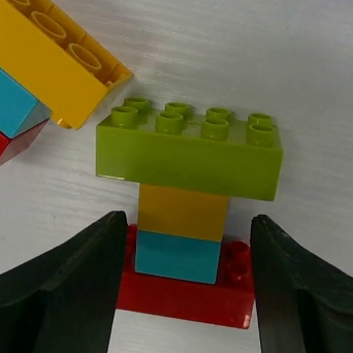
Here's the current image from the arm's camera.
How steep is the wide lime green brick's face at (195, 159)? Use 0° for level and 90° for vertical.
3 degrees
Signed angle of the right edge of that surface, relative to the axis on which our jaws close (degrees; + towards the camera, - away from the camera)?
6
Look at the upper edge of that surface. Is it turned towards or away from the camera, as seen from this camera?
towards the camera
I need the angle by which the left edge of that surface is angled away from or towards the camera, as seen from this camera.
7 degrees away from the camera
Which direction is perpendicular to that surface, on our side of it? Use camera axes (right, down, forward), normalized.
[-0.16, 0.33, -0.93]
